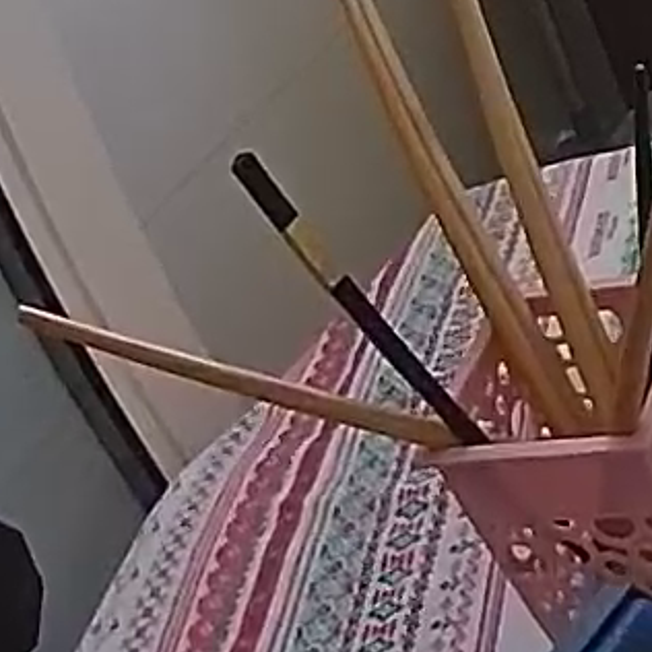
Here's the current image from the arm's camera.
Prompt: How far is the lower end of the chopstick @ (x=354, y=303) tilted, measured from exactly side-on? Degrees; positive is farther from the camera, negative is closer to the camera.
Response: 15

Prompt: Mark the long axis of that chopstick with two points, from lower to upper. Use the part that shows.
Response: (x=481, y=445) and (x=235, y=156)

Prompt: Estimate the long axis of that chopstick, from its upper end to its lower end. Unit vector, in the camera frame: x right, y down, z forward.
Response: (0.67, 0.70, 0.25)

